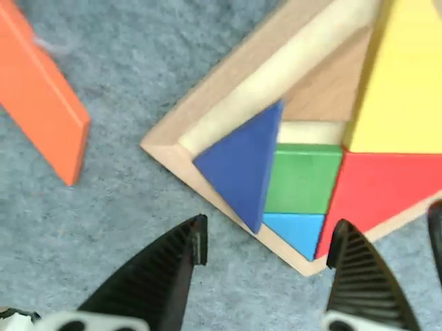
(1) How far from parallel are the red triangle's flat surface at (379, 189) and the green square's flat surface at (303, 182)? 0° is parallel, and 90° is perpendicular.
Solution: 2°.
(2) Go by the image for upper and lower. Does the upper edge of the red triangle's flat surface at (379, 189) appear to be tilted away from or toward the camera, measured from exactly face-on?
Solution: Toward the camera.
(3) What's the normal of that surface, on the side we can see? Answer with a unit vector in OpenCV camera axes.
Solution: [-0.01, 0.56, -0.83]
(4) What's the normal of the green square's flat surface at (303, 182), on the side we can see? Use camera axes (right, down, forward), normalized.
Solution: [-0.04, 0.55, -0.84]
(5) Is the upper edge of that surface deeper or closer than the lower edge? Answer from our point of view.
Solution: Closer.
